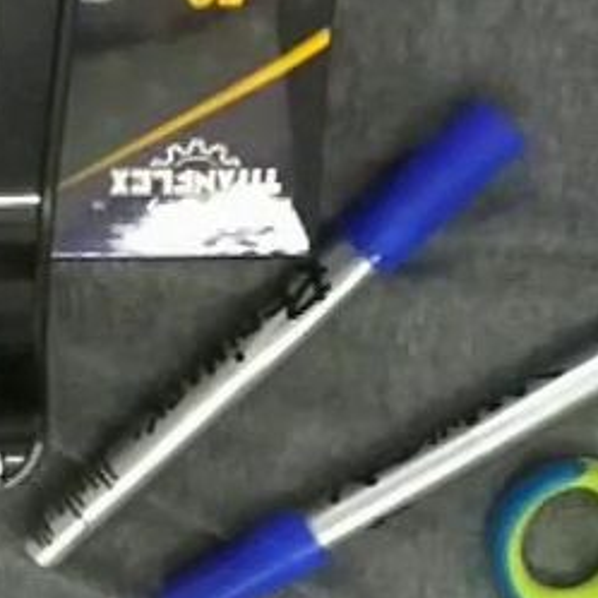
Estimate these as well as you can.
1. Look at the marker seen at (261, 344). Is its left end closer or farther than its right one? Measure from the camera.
farther
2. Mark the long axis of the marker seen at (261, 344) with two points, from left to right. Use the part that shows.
(32, 558) and (505, 115)
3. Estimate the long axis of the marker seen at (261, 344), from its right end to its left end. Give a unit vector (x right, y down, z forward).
x=-0.72, y=0.68, z=0.17
